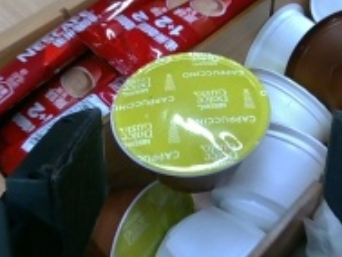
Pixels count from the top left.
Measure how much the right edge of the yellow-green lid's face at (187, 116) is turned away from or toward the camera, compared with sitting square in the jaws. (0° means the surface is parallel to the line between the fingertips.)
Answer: 5° toward the camera.
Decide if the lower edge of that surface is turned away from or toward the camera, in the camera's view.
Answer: Toward the camera.
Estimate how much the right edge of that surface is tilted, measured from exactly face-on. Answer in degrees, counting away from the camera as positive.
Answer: -5
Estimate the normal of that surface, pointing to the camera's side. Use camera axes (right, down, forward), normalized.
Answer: [-0.10, -0.58, -0.81]
